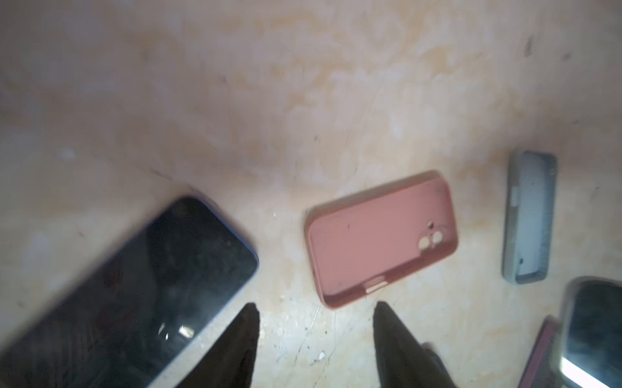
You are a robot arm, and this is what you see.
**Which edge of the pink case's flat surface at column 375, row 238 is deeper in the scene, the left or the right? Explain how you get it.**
Normal (right, down, forward): x=0.30, y=0.05, z=-0.95
Result: right

